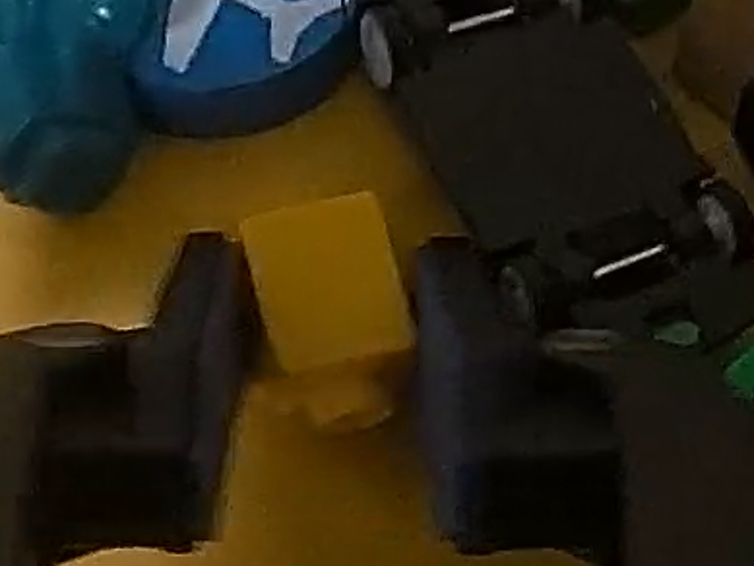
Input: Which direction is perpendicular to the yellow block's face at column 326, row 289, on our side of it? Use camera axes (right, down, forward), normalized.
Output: (-0.01, -0.38, -0.92)
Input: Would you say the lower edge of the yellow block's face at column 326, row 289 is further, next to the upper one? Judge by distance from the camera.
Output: no
